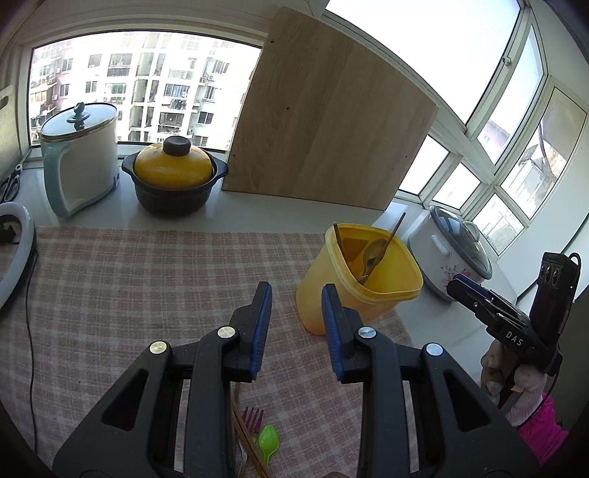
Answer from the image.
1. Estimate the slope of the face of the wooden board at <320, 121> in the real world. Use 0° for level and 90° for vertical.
83 degrees
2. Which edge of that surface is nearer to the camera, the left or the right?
left
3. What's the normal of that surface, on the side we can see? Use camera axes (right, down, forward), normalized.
[0.37, 0.66, -0.66]
